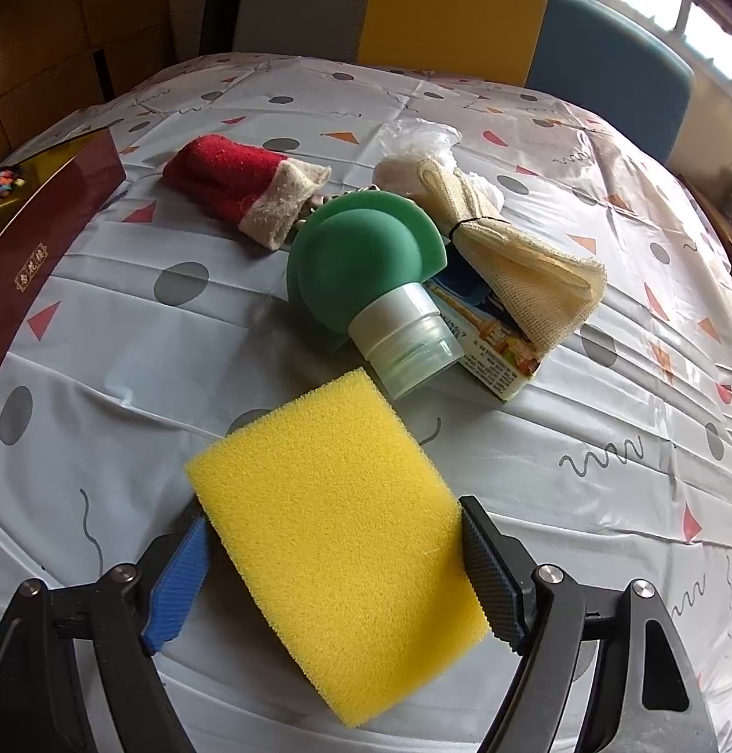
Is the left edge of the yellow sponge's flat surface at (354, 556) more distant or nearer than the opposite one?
Nearer.

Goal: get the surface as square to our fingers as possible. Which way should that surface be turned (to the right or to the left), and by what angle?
Turn it to the left by 6°.

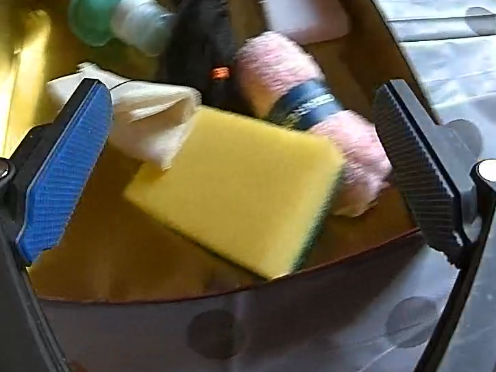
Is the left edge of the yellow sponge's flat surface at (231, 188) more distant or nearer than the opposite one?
More distant.

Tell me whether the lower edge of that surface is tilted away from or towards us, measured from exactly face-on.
Towards us.

